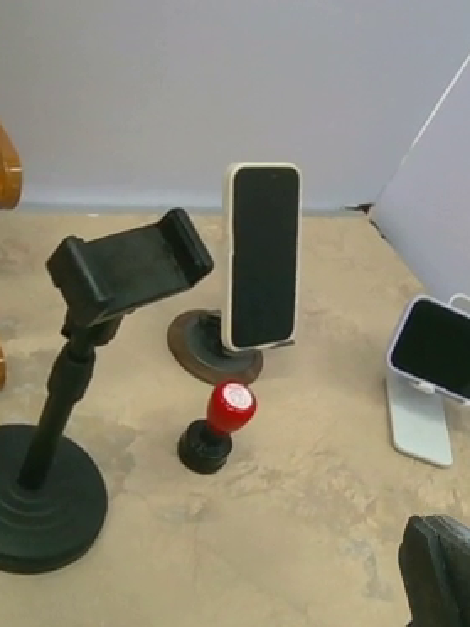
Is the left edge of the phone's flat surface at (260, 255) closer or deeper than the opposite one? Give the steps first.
Normal (right, down, forward): (0.59, 0.17, -0.79)
Result: Closer.
